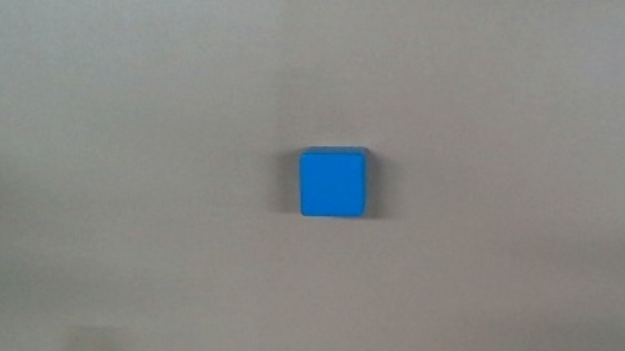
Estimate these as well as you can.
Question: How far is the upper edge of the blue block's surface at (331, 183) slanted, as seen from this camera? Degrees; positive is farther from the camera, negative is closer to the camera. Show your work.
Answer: Normal (right, down, forward): x=-0.10, y=0.15, z=-0.98
Result: -9

